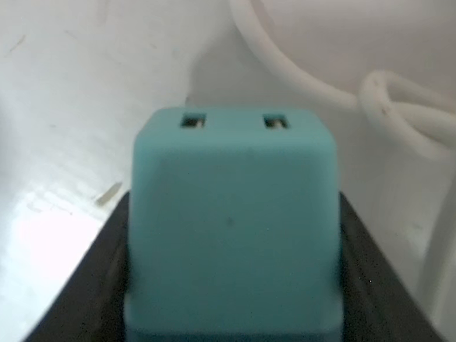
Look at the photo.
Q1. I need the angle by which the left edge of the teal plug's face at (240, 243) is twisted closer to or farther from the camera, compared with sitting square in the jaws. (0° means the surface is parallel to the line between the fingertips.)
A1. Closer by 1 degree

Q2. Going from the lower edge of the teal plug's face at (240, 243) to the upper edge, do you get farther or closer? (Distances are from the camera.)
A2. Closer

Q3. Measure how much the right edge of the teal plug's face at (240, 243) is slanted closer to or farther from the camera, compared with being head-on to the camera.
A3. Farther by 3 degrees

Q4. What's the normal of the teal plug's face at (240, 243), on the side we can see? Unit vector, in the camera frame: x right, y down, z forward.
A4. x=0.01, y=0.30, z=-0.95

